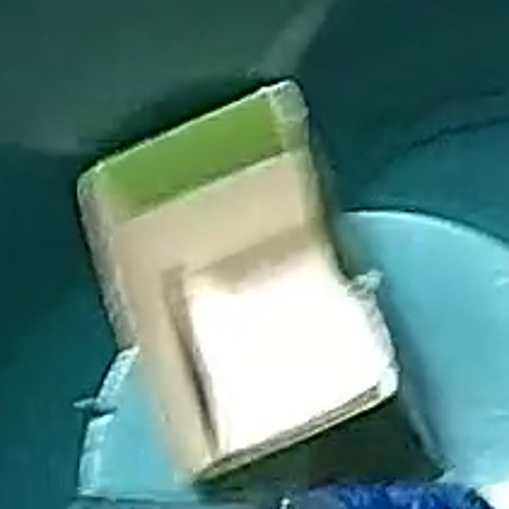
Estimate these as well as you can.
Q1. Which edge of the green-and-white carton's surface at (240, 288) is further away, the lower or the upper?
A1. Upper.

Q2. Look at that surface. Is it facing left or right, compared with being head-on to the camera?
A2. Left.

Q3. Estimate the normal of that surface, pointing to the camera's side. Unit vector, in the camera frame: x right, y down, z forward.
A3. (-0.20, -0.26, -0.94)

